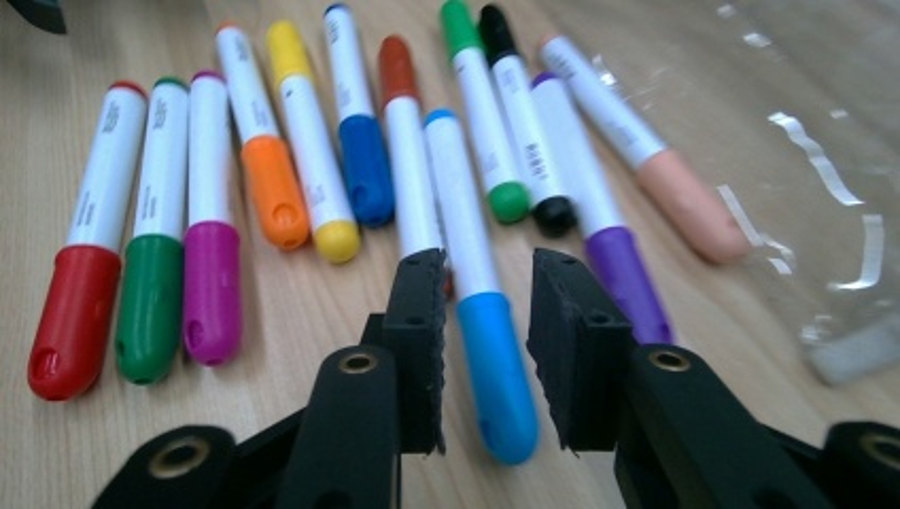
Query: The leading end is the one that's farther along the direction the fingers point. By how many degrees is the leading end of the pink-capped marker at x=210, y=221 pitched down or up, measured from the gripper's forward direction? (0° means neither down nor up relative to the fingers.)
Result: 40° up
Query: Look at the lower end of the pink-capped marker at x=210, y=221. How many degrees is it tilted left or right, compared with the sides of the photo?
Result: 1° right
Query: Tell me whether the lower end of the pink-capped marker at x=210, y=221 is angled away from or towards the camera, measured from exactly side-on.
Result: Towards
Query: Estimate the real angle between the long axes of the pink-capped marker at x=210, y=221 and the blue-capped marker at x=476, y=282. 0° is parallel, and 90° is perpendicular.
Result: 7°
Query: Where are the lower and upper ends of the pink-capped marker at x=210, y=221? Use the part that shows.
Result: x=213, y=365 and x=209, y=71
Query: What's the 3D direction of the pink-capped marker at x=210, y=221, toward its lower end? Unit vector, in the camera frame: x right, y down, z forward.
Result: (0.28, 0.81, -0.51)
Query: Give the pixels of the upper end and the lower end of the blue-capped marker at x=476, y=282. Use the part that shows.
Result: x=439, y=110 and x=516, y=463
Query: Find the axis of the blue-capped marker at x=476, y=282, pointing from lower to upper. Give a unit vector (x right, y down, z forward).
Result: (-0.16, -0.83, 0.53)
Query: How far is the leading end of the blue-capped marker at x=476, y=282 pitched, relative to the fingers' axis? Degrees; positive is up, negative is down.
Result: 39
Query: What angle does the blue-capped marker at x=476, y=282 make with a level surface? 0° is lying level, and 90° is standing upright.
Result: 1°
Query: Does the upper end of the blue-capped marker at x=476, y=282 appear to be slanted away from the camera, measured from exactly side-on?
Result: Yes
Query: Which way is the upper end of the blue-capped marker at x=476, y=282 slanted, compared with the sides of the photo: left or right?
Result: Left
